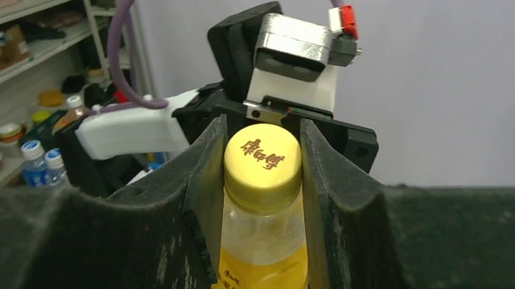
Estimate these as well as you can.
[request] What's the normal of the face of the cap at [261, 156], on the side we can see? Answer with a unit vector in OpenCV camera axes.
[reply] x=-0.01, y=-0.65, z=-0.76
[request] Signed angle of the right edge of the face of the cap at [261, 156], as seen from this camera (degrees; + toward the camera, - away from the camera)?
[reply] 0
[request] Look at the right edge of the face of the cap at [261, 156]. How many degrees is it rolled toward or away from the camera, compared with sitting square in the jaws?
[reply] Away from the camera by 4°.
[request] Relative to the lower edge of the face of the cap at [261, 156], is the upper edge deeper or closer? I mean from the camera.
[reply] Deeper.
